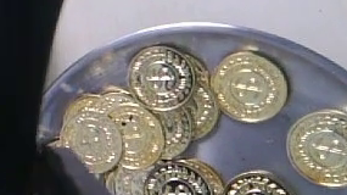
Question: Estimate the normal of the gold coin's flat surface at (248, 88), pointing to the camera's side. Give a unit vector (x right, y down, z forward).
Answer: x=-0.20, y=0.10, z=-0.97

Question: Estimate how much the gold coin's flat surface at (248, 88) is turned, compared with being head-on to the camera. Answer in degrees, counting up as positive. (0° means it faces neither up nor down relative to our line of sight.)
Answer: -5

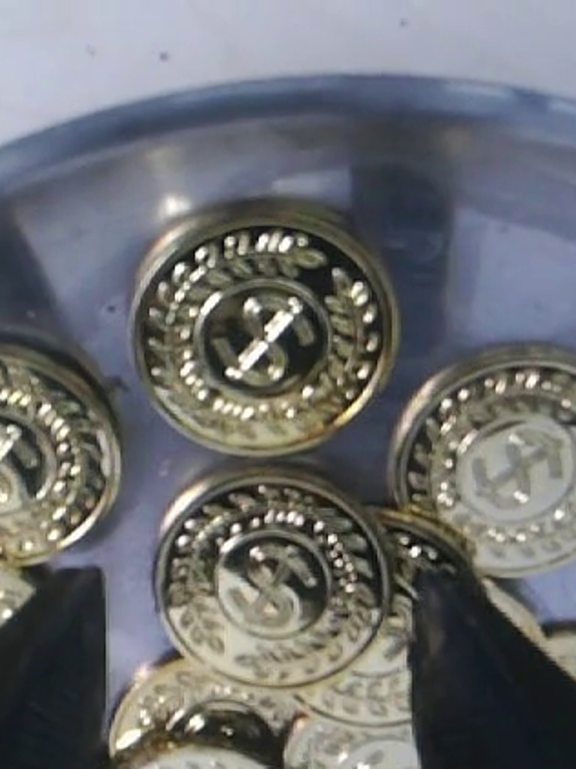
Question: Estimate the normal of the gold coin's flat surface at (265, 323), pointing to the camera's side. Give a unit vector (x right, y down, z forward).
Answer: x=0.07, y=0.39, z=-0.92

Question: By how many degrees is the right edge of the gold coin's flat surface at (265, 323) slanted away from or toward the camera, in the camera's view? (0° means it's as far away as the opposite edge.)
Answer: 3 degrees away.

